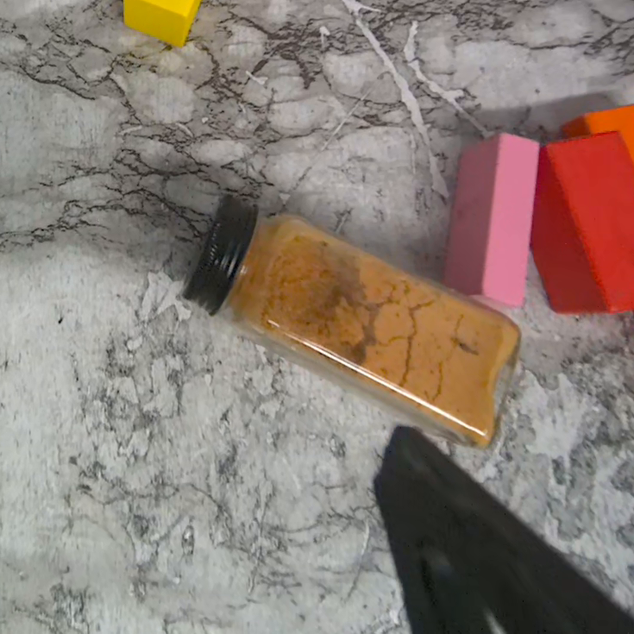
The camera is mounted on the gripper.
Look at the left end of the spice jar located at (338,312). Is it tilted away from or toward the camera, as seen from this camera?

Toward

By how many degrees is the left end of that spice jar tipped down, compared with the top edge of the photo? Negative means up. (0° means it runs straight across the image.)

-29

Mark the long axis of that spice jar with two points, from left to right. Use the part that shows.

(204,239) and (506,403)

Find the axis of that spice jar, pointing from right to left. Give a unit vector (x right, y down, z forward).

(-0.86, -0.42, -0.28)

